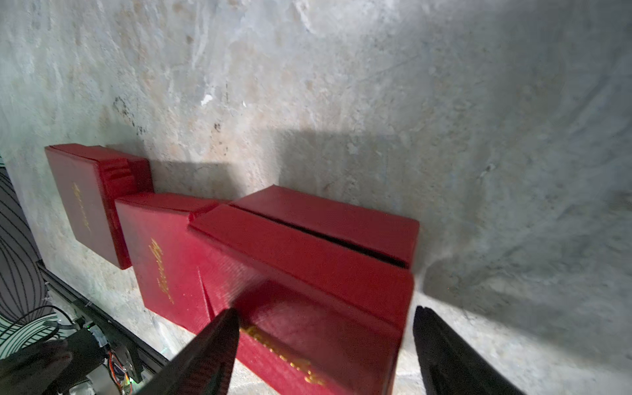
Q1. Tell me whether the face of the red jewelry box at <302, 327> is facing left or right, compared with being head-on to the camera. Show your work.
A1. Normal (right, down, forward): [-0.48, 0.27, -0.83]
Result: Left.

